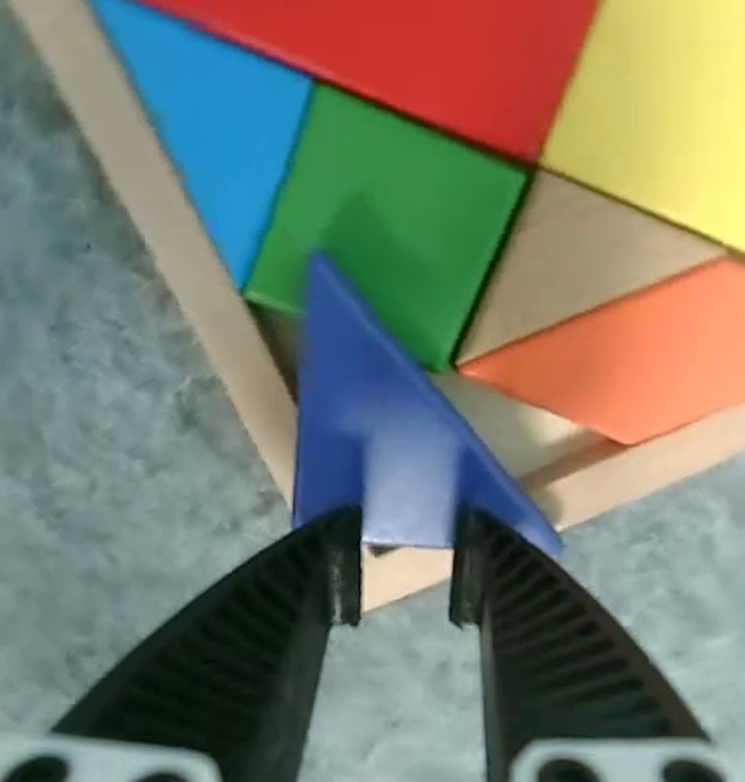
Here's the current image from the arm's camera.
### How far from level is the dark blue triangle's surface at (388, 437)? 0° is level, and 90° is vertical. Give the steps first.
Normal (right, down, forward): [-0.04, 0.37, -0.93]
Up: [0.02, 0.28, -0.96]
Result: 6 degrees.

